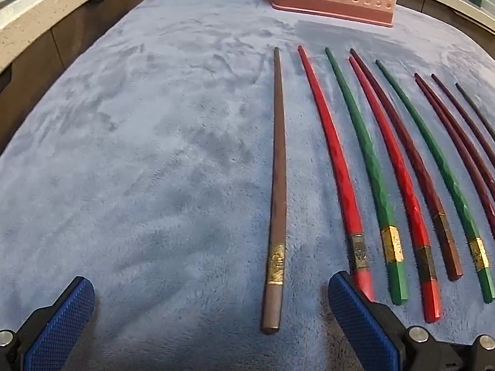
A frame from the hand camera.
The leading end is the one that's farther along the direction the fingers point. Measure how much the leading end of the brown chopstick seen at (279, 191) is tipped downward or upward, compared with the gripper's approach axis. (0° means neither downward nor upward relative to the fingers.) 38° up
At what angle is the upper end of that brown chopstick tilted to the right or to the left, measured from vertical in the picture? 1° right
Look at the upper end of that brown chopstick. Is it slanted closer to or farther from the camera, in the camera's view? farther
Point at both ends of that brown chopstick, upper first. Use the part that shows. (275, 47) and (270, 334)
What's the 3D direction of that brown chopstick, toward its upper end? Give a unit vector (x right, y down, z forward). (0.08, -0.78, 0.63)
